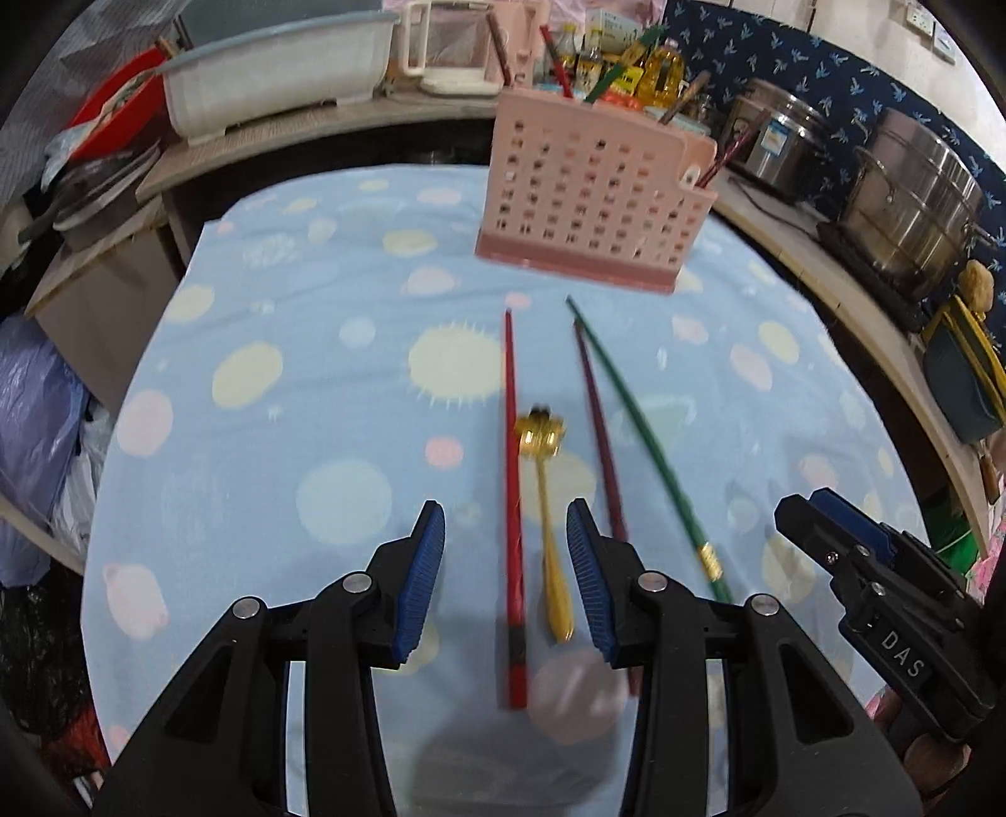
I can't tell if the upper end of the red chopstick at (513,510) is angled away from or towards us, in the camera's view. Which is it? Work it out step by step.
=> Ends: upper (507,309); lower (518,709)
Axis, lower to upper (right, down, forward): [-0.01, -0.80, 0.60]
Result: Away.
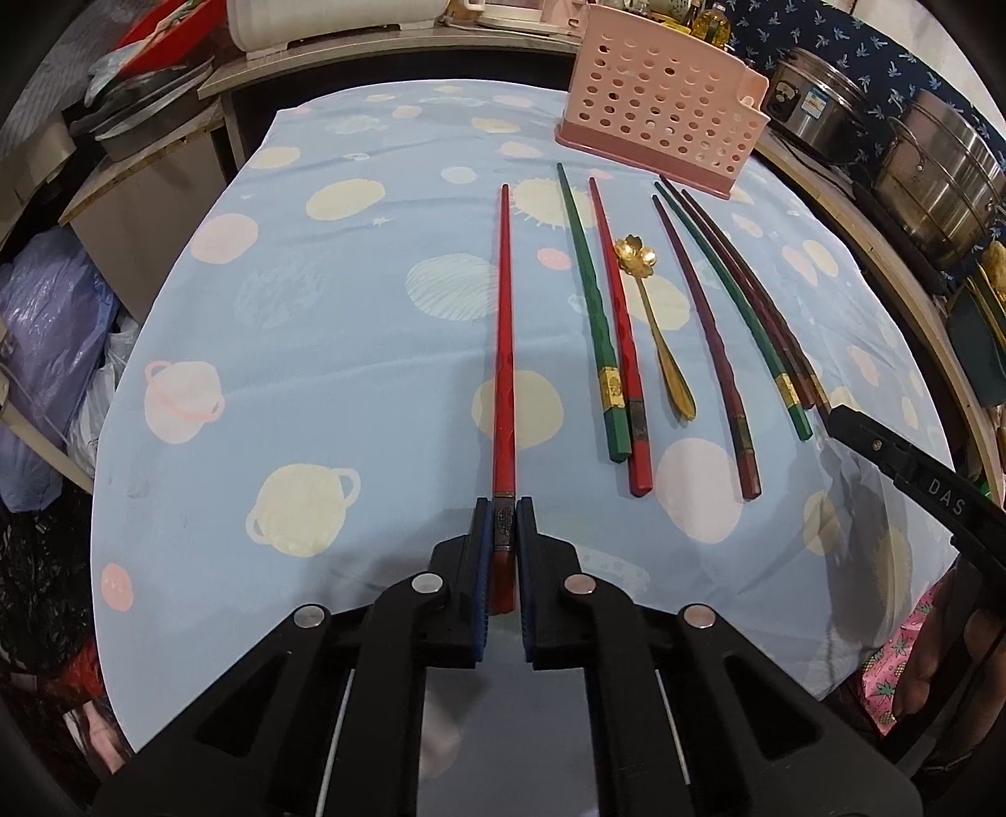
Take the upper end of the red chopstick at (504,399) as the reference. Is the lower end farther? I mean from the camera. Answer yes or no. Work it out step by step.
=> Ends: lower (503,613); upper (505,185)
Axis, upper to lower (right, down, forward): [-0.01, 0.86, -0.50]
Result: No.
